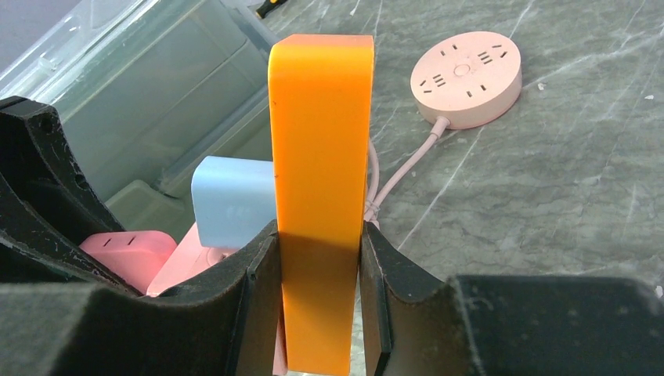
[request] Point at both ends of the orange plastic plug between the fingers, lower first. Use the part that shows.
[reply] (321, 375) and (317, 35)
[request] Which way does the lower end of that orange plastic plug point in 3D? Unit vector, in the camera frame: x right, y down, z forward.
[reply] (-0.01, 0.87, 0.49)
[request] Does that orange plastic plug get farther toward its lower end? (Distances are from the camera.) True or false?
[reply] true
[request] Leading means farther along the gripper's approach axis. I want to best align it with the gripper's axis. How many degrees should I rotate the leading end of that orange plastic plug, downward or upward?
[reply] turn it down by 69°
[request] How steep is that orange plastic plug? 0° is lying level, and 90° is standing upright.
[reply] 51°
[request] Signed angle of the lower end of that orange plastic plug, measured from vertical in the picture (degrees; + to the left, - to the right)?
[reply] -1
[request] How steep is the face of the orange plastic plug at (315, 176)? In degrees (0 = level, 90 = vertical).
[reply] 63°
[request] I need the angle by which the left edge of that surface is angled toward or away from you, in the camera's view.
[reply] away by 6°
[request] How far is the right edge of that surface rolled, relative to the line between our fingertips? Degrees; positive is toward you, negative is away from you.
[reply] 2
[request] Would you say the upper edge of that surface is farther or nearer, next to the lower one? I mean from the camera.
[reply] nearer
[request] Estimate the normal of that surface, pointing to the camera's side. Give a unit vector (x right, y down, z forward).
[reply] (-0.06, 0.50, -0.87)
